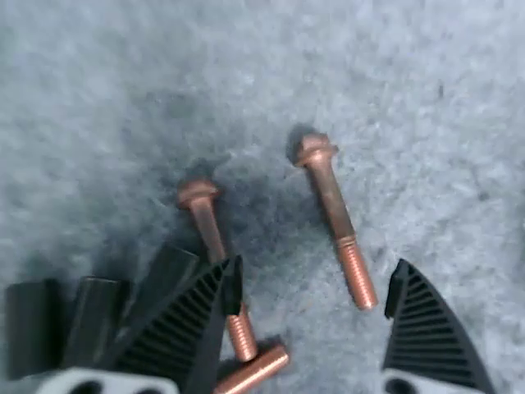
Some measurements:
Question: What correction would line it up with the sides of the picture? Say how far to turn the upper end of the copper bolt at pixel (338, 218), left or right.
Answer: Turn it 18° right.

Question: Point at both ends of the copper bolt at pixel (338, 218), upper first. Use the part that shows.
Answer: (310, 133) and (368, 309)

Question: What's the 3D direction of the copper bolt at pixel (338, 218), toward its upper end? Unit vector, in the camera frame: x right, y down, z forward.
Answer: (-0.29, -0.95, 0.14)

